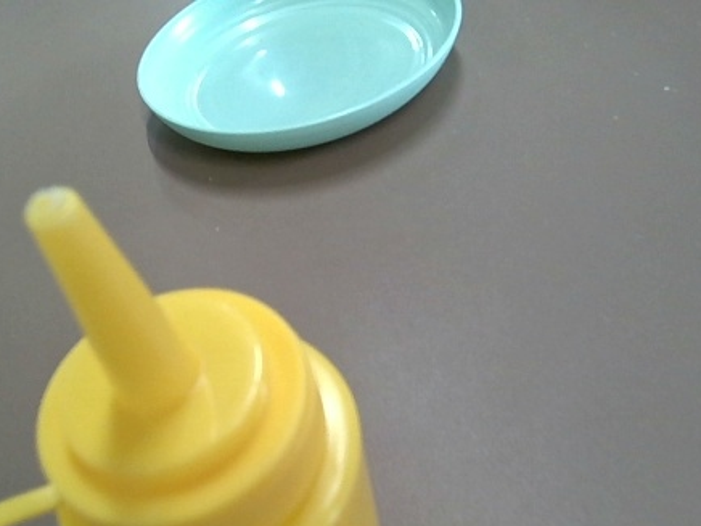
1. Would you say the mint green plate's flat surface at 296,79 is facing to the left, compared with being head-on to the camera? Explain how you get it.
Normal (right, down, forward): (-0.16, -0.69, -0.70)
Result: yes
